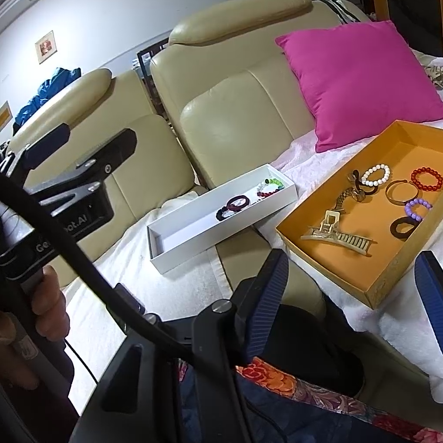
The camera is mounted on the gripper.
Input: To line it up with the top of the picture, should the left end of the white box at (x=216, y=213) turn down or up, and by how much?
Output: Turn it 30 degrees up.
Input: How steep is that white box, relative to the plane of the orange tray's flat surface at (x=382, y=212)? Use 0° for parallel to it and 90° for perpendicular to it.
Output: 9 degrees.
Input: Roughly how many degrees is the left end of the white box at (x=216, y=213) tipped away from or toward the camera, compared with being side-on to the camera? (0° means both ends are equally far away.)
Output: 2 degrees toward the camera.
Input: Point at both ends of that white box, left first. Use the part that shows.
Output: (x=146, y=254) and (x=289, y=173)
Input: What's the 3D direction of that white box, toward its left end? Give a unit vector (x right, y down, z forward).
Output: (-0.87, 0.49, -0.03)
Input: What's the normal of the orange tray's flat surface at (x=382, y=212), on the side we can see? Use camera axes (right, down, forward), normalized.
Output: (-0.52, -0.63, -0.58)
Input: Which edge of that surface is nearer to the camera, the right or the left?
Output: The right edge.
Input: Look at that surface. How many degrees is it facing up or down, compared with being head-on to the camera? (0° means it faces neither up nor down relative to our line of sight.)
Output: 41 degrees up.
